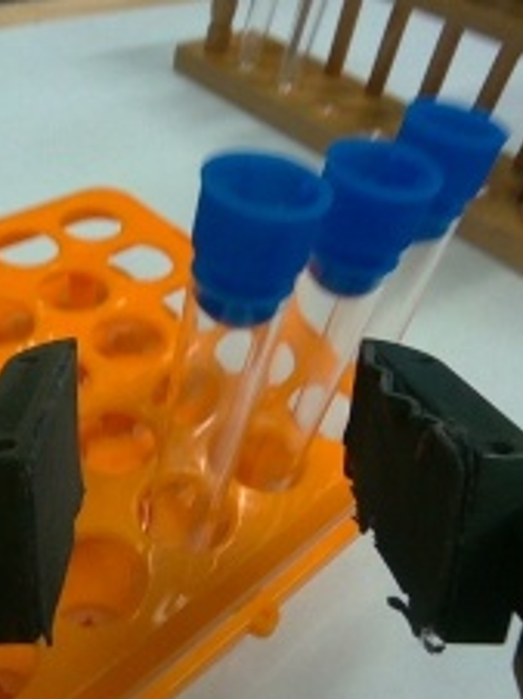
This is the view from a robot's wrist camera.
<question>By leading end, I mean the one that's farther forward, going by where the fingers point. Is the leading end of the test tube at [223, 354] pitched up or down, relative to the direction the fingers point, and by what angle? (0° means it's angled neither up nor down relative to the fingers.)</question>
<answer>57° down</answer>
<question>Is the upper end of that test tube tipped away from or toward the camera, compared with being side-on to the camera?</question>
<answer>toward</answer>
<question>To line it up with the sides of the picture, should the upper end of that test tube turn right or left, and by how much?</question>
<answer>turn it 13° left</answer>
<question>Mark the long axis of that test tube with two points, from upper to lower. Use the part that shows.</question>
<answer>[268, 155] and [179, 548]</answer>
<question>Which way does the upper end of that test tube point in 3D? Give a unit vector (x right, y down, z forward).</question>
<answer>[0.19, -0.67, -0.72]</answer>
